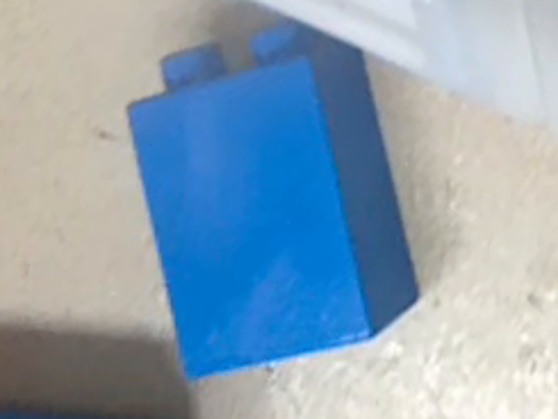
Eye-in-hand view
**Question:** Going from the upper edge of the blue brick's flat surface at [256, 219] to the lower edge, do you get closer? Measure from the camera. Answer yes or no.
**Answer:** No

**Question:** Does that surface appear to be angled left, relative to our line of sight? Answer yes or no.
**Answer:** Yes

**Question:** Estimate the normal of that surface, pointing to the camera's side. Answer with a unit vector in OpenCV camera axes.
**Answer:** [-0.48, 0.25, -0.84]

